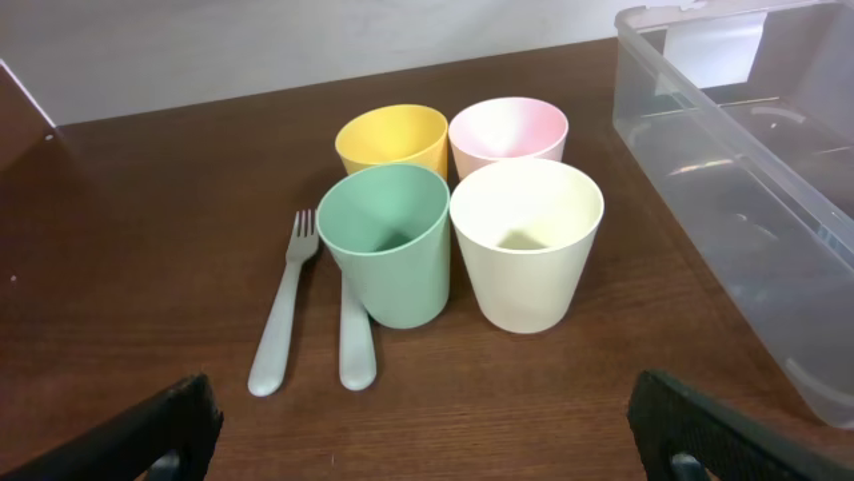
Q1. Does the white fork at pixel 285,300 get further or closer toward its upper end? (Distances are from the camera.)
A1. Further

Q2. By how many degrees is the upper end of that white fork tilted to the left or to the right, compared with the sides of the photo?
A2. To the right by 15 deg

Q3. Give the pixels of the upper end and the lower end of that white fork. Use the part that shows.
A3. 310,211 and 259,396

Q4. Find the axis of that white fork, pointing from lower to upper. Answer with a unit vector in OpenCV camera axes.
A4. x=-0.02, y=-0.68, z=0.74

